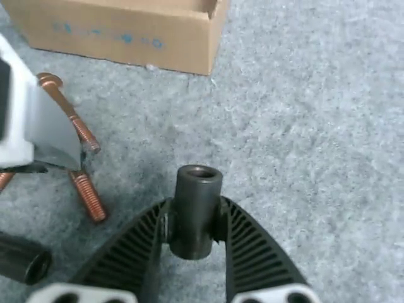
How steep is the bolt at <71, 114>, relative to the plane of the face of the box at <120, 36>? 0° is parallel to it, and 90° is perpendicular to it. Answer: 39°
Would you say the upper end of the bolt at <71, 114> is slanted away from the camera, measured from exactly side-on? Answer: yep
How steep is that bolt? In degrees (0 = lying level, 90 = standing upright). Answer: 4°
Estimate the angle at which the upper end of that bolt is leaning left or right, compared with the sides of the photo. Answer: 35° left
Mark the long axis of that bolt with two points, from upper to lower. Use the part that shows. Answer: <42, 72> and <98, 152>
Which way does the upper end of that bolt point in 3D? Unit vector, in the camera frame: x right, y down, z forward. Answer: [-0.61, -0.72, 0.32]
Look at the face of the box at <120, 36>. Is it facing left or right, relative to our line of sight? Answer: left
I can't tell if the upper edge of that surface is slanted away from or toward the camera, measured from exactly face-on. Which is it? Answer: toward the camera
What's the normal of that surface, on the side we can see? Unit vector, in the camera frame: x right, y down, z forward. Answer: [-0.22, 0.87, -0.45]
